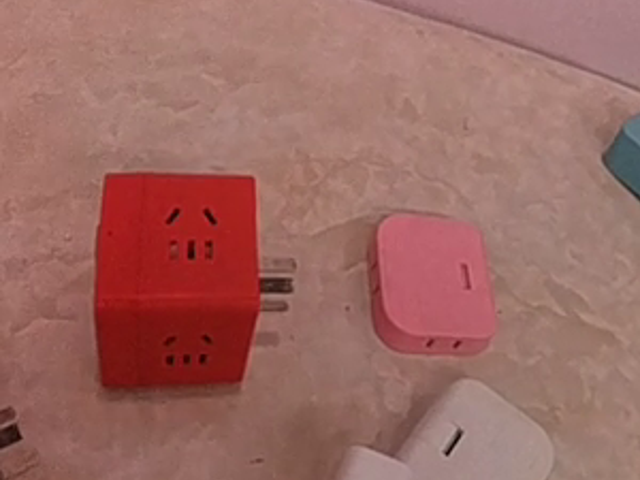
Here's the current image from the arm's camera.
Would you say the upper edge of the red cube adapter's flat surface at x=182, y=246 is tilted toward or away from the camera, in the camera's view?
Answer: away
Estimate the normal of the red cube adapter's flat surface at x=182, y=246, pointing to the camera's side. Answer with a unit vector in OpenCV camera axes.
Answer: [0.21, -0.58, -0.78]
